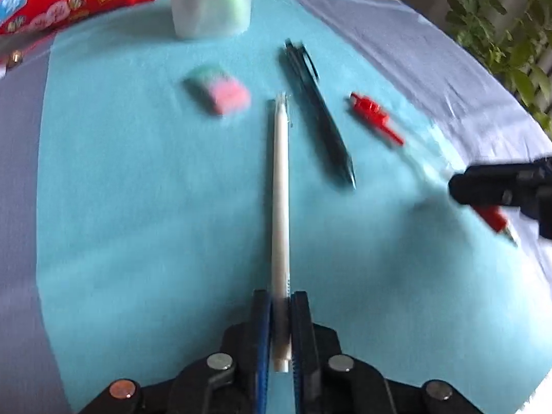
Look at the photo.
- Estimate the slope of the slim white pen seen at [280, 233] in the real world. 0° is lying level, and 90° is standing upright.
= 2 deg
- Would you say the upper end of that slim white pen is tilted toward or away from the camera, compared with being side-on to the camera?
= Away from the camera
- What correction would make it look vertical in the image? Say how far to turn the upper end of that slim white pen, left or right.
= 0 deg
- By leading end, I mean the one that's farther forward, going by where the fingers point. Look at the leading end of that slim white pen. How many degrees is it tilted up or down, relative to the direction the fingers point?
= 45 deg up
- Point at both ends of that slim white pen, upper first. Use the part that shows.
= [280, 93] and [281, 372]
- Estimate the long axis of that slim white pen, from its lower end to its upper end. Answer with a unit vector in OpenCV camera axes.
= (0.01, -0.84, 0.53)
